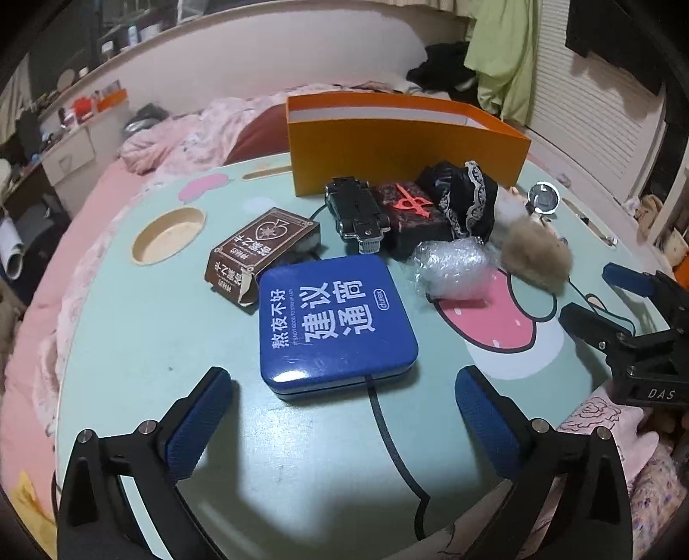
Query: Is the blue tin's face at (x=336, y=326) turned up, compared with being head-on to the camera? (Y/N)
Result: Y
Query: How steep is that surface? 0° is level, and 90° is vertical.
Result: 2°
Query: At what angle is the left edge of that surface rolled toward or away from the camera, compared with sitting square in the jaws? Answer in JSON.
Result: {"direction": "away", "degrees": 1}
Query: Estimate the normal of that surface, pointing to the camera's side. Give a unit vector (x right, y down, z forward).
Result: (0.00, -0.64, -0.77)
